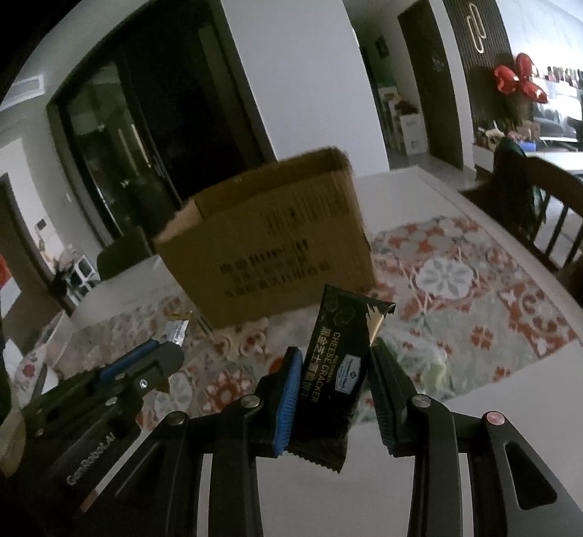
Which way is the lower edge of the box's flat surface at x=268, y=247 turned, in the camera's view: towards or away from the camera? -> away
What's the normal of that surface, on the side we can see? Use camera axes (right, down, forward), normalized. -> (-0.02, 0.60, -0.80)
